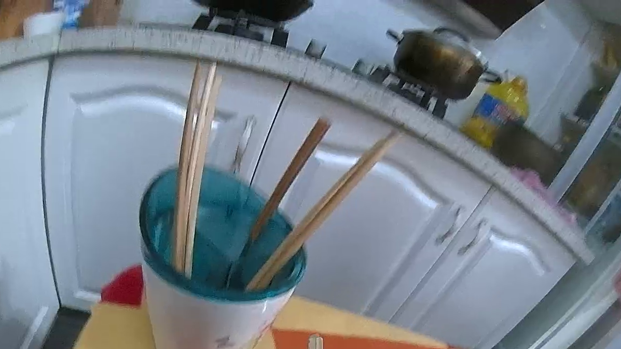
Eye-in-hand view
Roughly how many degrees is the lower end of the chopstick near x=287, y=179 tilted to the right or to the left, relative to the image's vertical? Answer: left by 32°
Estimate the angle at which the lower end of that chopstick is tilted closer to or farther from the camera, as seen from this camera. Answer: farther by 3°
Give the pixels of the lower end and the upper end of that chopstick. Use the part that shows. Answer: x=250, y=241 and x=327, y=120
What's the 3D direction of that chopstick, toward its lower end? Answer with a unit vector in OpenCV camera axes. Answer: [-0.53, 0.85, 0.01]
